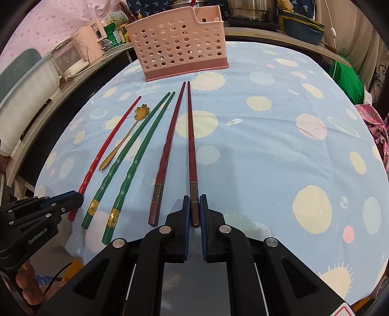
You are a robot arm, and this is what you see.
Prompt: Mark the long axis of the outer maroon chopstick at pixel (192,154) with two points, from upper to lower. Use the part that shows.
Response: (188,81) and (196,227)

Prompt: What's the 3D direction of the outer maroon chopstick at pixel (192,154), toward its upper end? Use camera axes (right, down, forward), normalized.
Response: [-0.05, -0.80, 0.59]

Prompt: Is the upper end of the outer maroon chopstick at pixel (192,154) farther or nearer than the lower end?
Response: farther

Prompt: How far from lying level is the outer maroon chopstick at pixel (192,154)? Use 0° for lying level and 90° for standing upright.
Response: 1°

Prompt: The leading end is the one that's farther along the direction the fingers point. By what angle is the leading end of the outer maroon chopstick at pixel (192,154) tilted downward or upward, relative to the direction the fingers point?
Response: upward by 41°

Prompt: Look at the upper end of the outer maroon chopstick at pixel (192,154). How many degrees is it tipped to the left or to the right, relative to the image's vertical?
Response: to the left by 3°

